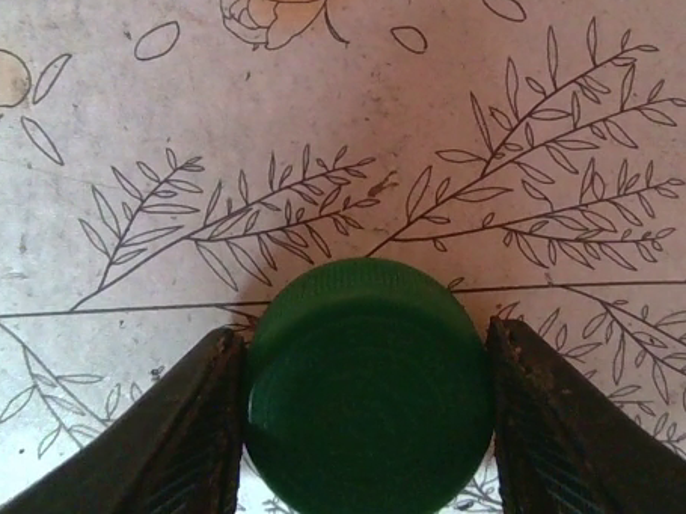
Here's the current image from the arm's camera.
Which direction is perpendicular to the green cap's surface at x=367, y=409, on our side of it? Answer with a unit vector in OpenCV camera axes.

[-0.02, 0.22, -0.98]

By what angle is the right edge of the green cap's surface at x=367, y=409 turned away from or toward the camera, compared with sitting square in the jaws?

0 degrees

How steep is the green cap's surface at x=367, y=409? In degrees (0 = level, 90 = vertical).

3 degrees

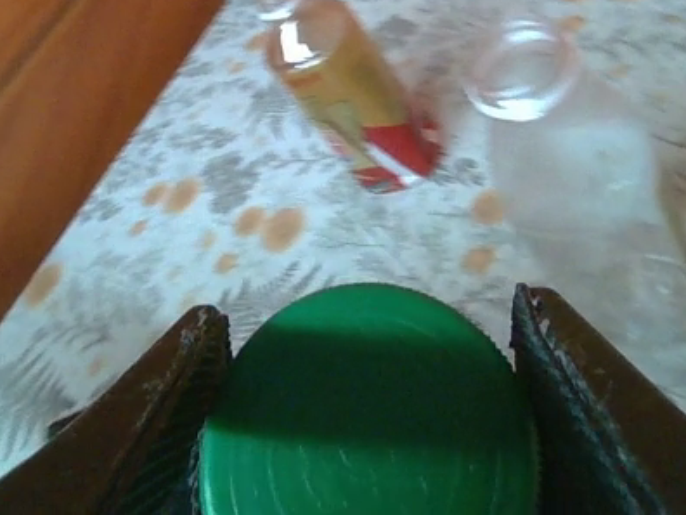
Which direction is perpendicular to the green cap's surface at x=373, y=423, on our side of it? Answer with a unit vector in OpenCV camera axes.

[-0.09, -0.31, -0.95]

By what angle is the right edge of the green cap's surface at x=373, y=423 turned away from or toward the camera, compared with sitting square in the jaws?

3 degrees toward

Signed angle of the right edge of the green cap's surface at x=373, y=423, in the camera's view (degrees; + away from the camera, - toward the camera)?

-3

